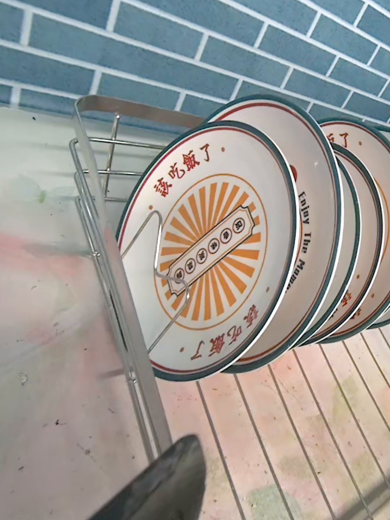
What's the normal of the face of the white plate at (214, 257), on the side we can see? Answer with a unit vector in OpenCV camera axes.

x=-0.73, y=-0.17, z=-0.66

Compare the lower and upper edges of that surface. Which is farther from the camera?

Upper.

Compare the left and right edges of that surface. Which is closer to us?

Right.

